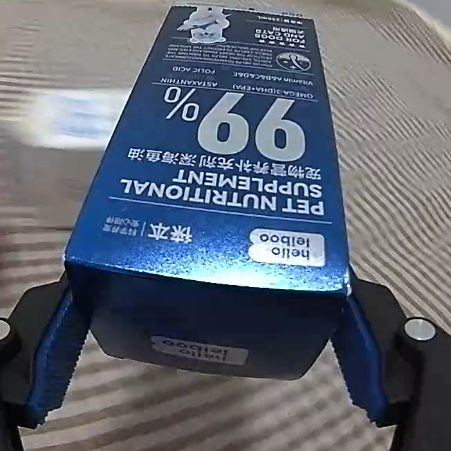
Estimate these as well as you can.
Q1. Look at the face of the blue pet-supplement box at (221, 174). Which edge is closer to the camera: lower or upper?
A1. the lower edge

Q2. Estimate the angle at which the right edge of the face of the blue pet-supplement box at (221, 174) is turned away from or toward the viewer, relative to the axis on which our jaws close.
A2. 0°

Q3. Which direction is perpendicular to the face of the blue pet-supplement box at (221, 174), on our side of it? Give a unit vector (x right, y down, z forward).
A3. x=0.05, y=-0.57, z=-0.82

